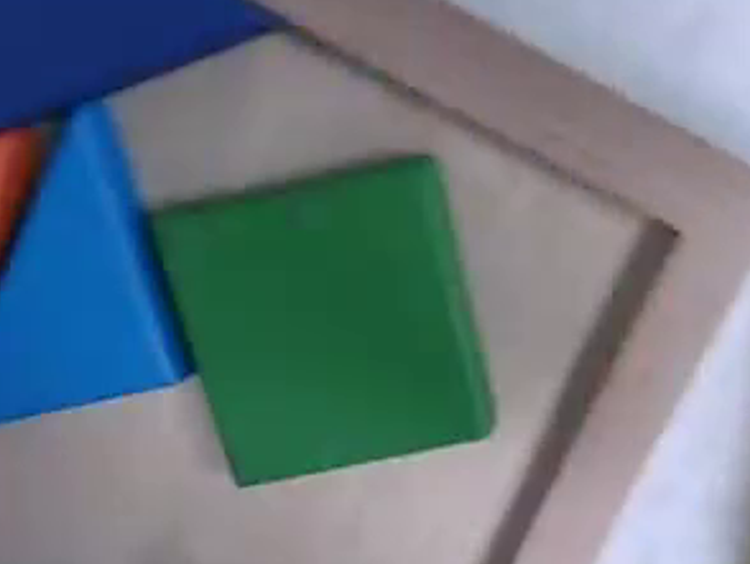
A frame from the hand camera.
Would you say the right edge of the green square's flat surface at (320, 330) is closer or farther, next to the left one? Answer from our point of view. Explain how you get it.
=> Normal (right, down, forward): (-0.24, 0.19, -0.95)
Result: Closer
